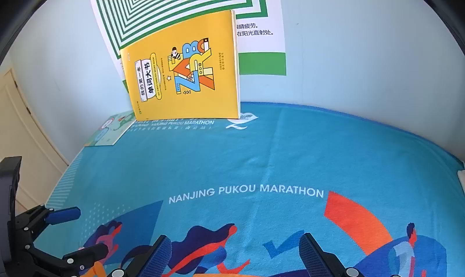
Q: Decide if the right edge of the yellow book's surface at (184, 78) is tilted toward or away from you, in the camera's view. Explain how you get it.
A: Normal (right, down, forward): (-0.39, 0.37, -0.84)
Result: toward
